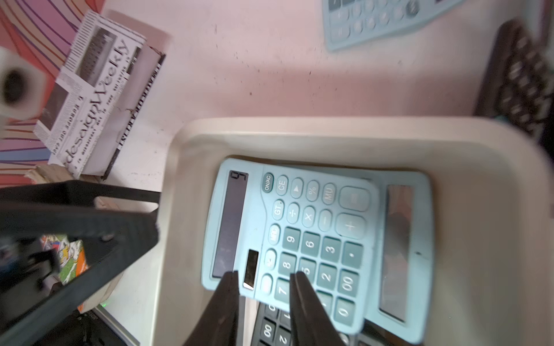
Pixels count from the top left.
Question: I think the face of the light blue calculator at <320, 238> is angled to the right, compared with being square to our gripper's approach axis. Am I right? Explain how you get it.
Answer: Normal (right, down, forward): [-0.22, -0.10, -0.97]
Fingers: [-0.03, -0.45, 0.89]
Result: no

